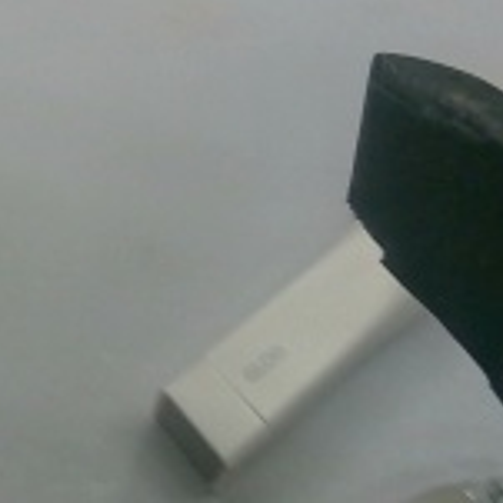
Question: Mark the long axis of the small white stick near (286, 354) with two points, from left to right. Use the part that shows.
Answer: (177, 444) and (396, 263)

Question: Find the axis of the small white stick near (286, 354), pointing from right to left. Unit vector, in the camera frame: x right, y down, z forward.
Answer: (-0.69, 0.52, -0.51)

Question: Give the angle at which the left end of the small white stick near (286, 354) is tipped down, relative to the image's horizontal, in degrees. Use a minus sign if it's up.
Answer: 40

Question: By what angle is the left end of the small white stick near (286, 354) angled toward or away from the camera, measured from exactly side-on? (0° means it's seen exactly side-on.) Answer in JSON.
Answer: {"direction": "toward", "degrees": 29}

